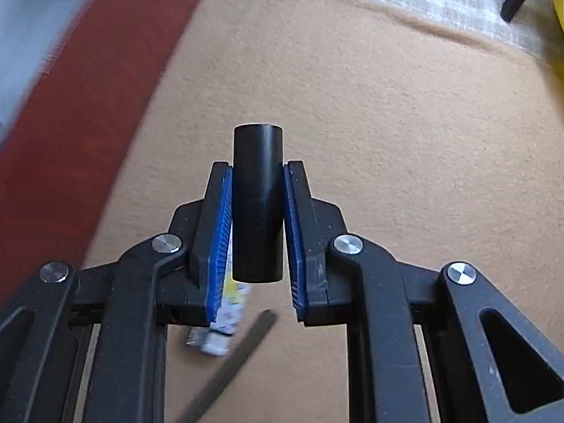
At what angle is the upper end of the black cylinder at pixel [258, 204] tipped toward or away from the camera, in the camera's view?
3 degrees toward the camera.
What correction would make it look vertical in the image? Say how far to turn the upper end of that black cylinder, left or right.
Turn it 3 degrees left.
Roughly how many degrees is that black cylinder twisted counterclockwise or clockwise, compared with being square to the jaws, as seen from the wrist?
3 degrees clockwise.
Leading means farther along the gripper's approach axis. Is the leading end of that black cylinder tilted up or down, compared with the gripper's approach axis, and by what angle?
58 degrees up.
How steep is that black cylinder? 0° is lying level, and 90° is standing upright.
13 degrees.
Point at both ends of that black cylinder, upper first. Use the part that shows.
[262, 124] and [254, 283]
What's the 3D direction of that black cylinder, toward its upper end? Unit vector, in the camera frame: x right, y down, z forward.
(0.04, -1.00, -0.07)
